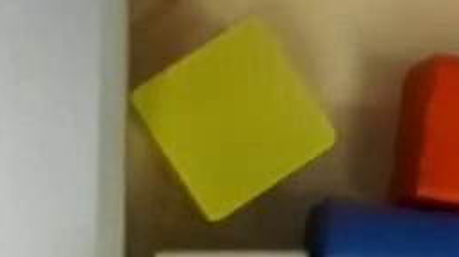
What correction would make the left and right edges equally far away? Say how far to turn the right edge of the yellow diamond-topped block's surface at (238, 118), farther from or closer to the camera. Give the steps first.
Normal (right, down, forward): x=-0.01, y=-0.09, z=-1.00
Result: 0 degrees
